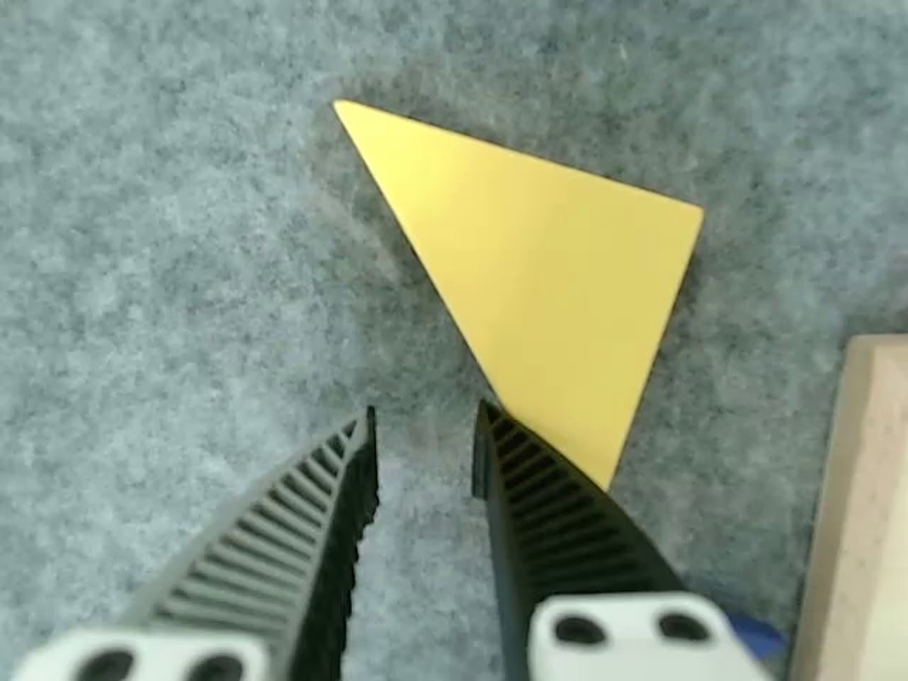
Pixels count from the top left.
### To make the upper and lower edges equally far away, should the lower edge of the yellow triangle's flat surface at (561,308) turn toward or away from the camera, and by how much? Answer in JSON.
{"turn": "toward", "degrees": 7}

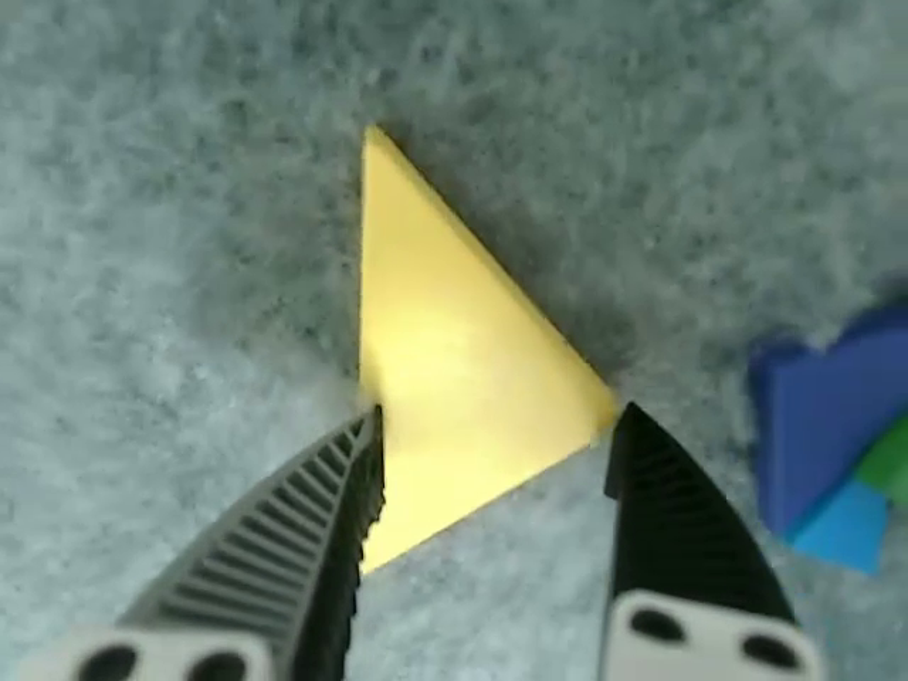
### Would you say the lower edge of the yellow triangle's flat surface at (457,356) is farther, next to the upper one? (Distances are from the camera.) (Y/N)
Y

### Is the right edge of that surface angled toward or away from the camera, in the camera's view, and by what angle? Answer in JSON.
{"direction": "away", "degrees": 3}

